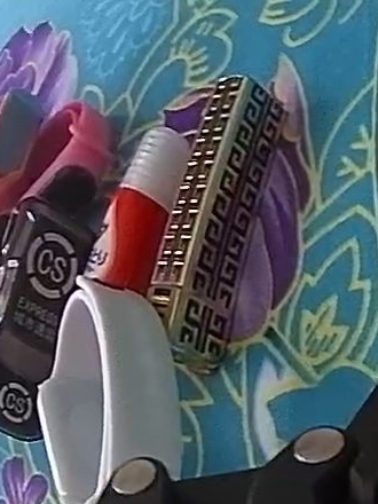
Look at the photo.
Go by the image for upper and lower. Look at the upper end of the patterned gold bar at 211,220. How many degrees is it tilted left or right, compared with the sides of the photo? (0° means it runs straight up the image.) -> right by 15 degrees
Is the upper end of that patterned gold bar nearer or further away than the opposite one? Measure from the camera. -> further away
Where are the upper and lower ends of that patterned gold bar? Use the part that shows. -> 255,80 and 180,363
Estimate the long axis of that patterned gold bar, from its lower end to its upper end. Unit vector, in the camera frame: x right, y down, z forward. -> [0.29, -0.92, 0.27]
